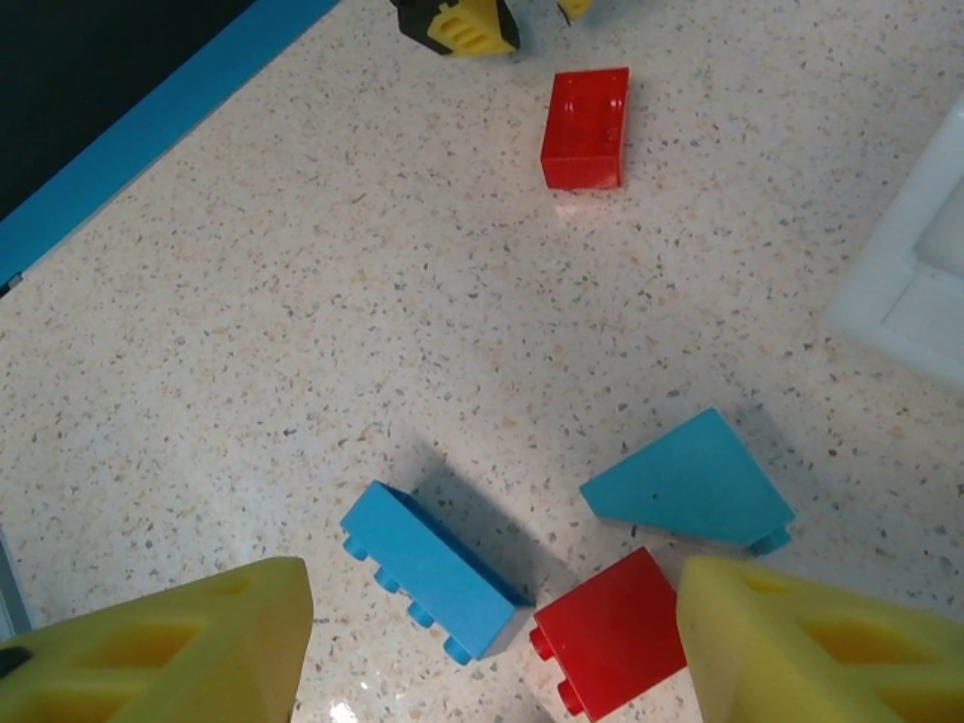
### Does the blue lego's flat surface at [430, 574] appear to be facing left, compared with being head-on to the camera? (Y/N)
Y

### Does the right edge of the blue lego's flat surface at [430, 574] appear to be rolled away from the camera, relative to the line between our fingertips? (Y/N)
N

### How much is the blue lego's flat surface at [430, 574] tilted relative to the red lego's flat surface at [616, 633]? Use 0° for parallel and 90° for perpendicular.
2°

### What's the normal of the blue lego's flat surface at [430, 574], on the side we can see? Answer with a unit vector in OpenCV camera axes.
(-0.27, -0.36, -0.89)

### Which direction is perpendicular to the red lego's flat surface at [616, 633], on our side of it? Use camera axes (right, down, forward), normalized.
(-0.25, -0.33, -0.91)

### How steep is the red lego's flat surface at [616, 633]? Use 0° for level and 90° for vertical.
2°

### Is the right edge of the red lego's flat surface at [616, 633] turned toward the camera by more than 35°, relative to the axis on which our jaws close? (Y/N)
N

